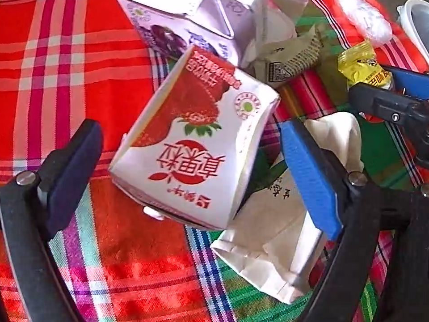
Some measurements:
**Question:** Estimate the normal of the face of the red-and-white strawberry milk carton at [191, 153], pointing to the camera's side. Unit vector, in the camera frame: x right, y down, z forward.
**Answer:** x=0.32, y=-0.25, z=-0.91

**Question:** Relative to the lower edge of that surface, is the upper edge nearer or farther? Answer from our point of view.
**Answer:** farther

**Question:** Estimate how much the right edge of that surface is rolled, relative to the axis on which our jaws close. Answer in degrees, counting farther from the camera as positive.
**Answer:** 14

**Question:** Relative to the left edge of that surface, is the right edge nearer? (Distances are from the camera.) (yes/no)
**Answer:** no

